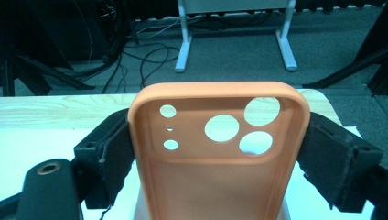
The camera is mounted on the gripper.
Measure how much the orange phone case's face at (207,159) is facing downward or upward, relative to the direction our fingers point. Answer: 6° down
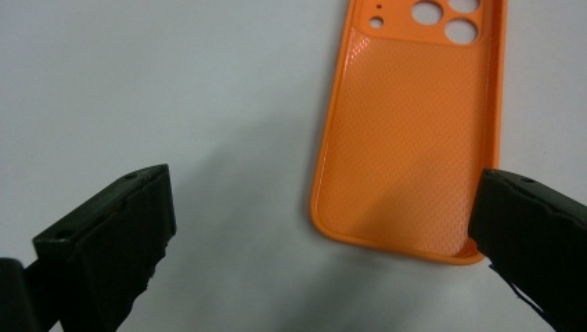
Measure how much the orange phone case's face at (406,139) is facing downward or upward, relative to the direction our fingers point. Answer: 33° up
